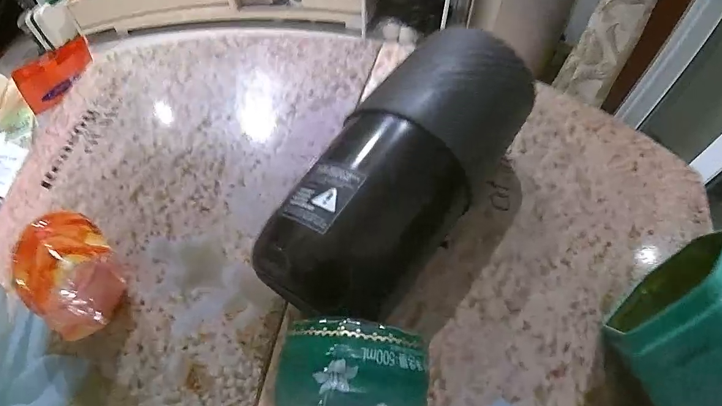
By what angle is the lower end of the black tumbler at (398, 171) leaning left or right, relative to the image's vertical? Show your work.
Ends: lower (302, 312); upper (497, 38)
Result: left by 35 degrees
